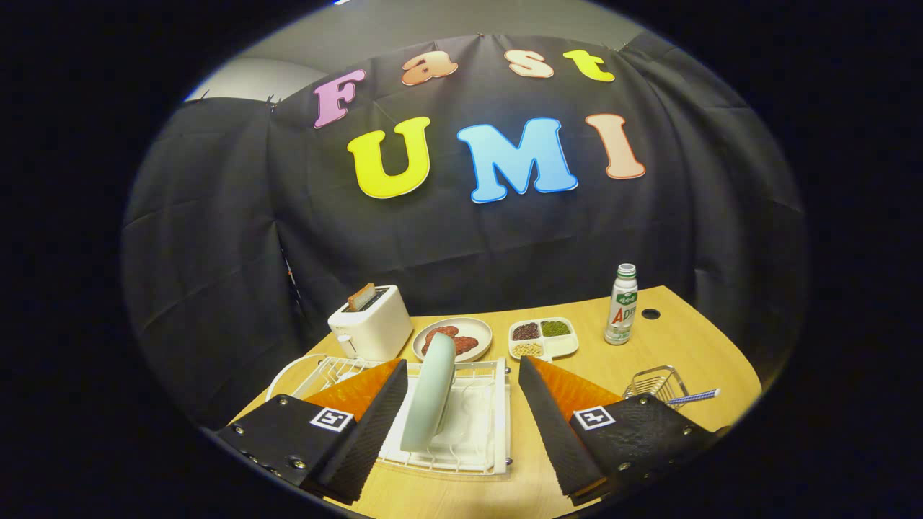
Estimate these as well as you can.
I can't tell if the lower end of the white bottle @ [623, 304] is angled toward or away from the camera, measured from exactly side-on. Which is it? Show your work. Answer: Ends: lower [615, 344]; upper [627, 263]
Axis, upper to lower (right, down, forward): x=0.12, y=0.98, z=0.17
Result: Away from the camera
